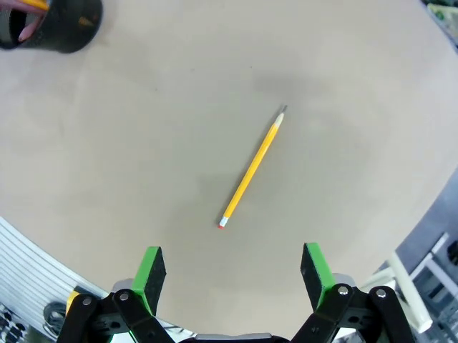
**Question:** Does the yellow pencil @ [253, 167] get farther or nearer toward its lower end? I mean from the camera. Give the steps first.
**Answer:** Ends: lower [219, 228]; upper [286, 106]
Axis, upper to lower (right, down, forward): (-0.45, 0.85, 0.28)
Result: Farther.

